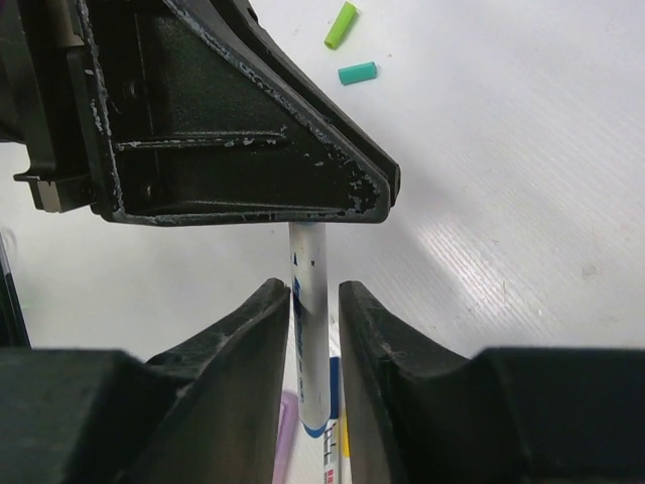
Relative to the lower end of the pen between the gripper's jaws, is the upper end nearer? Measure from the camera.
yes

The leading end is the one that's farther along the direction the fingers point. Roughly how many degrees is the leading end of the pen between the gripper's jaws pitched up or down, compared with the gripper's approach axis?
up by 53 deg

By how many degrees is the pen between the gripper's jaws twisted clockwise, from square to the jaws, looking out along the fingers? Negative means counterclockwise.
-3

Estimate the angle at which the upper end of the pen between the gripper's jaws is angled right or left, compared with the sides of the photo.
left by 2 deg

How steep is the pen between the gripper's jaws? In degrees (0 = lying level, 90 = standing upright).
25 deg

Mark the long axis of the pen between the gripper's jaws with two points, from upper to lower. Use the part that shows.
x=308, y=222 and x=317, y=437

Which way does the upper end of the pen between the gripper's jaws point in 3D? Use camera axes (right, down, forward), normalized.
(-0.03, -0.97, -0.23)

